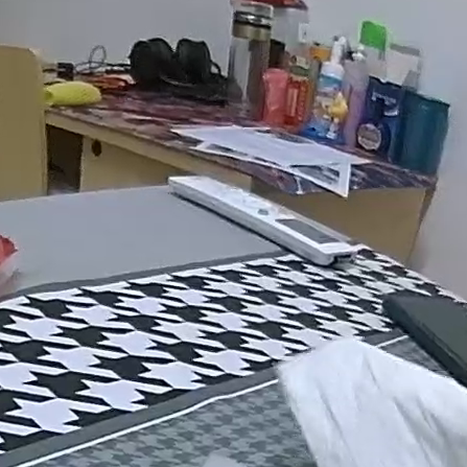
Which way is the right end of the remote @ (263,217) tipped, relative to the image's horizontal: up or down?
Down.
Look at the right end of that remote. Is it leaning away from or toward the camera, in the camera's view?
Toward the camera.
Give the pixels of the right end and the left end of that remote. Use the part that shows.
(354,261) and (169,178)
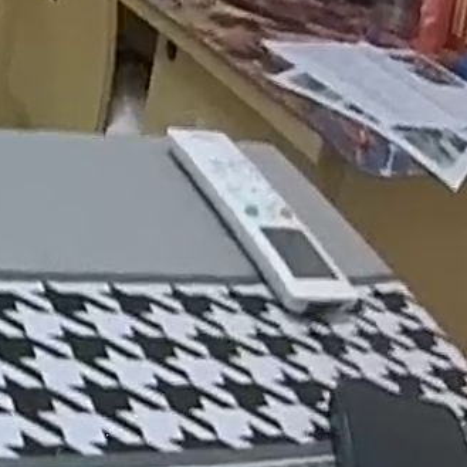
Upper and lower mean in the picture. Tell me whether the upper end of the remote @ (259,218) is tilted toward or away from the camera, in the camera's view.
Away from the camera.
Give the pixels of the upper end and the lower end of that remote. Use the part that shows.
(177,120) and (334,320)
